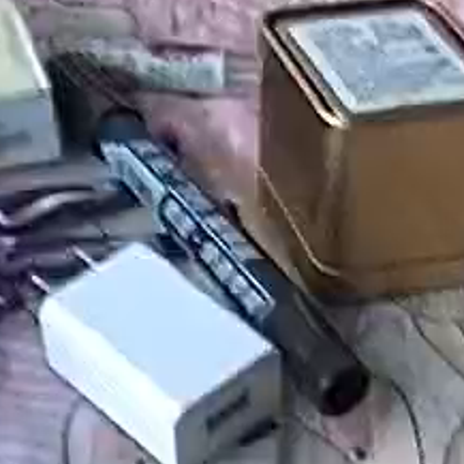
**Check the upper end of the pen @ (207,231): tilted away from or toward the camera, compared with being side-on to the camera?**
Away.

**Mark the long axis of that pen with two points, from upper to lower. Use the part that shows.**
(48,66) and (354,406)

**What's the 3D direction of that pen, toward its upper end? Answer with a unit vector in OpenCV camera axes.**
(-0.50, -0.54, 0.68)

